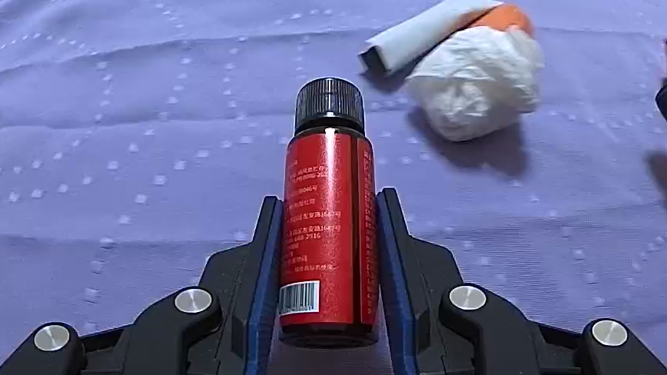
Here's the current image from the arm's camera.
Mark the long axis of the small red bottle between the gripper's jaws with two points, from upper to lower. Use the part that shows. (x=330, y=77) and (x=330, y=347)
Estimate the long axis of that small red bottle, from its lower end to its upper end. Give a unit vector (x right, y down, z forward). (0.00, -0.90, 0.44)
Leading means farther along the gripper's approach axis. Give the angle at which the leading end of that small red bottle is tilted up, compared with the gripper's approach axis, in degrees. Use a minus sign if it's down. 37
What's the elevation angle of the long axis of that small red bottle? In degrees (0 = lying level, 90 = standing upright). 6 degrees
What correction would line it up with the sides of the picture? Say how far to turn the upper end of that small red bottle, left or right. 0 degrees
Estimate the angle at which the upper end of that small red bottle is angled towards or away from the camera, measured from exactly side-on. 25 degrees away from the camera
